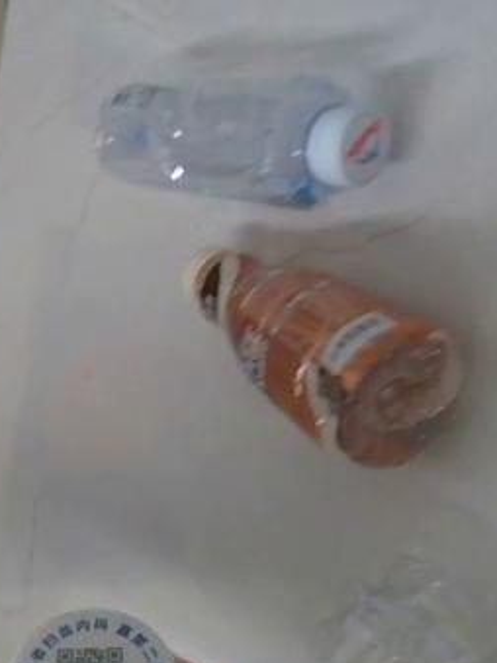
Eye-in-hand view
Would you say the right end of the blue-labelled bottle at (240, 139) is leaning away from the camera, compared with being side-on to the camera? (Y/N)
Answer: N
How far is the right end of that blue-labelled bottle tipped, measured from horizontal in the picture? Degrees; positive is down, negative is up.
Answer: 4
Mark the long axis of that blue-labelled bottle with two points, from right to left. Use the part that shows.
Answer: (389, 151) and (97, 129)
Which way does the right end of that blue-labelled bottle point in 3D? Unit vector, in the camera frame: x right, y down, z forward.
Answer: [0.70, 0.24, -0.67]
